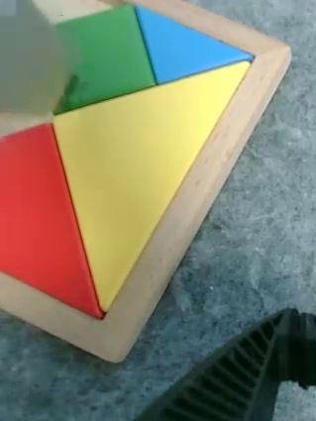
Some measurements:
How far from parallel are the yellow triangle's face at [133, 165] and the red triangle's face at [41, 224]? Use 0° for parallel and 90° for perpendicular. 1°
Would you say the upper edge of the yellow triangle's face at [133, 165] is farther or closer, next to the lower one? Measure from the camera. Farther
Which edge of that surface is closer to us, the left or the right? The right edge
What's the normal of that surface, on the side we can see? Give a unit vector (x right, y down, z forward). [-0.29, -0.29, -0.91]
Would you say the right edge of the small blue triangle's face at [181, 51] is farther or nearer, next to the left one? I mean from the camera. Nearer
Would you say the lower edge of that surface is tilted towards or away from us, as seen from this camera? Towards us
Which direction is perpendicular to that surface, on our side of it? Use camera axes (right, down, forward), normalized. [-0.29, -0.32, -0.90]
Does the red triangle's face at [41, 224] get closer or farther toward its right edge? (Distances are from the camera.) Closer
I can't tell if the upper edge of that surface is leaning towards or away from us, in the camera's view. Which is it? Away from us
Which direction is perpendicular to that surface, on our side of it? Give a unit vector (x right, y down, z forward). [-0.30, -0.29, -0.91]
